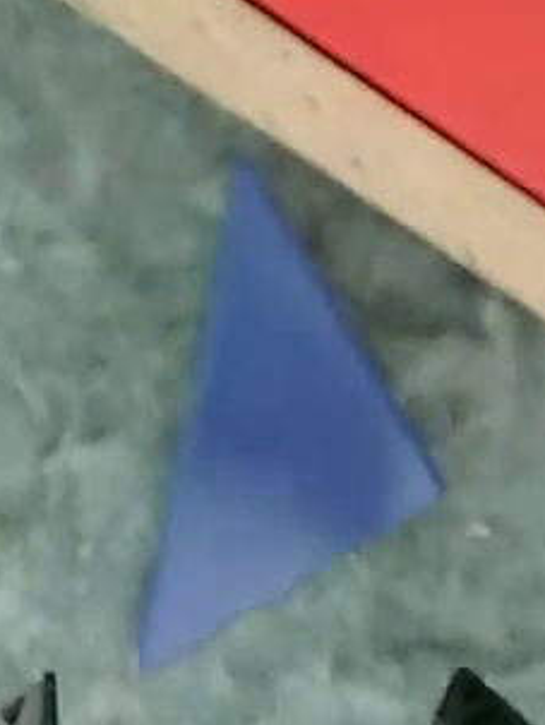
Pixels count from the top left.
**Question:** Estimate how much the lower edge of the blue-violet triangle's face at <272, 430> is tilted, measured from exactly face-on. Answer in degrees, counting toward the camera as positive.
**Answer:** -15

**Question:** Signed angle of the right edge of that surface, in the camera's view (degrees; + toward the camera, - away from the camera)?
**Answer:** 1

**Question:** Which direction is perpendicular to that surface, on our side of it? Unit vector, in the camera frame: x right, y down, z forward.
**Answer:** x=-0.02, y=0.20, z=-0.98

